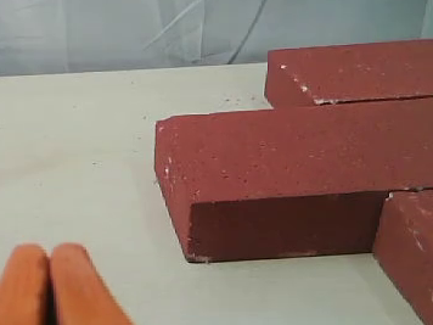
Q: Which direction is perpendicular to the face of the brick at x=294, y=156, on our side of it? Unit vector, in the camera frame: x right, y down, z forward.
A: [0.08, -0.85, -0.52]
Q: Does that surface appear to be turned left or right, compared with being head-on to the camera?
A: right
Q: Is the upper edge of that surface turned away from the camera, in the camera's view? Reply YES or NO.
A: YES
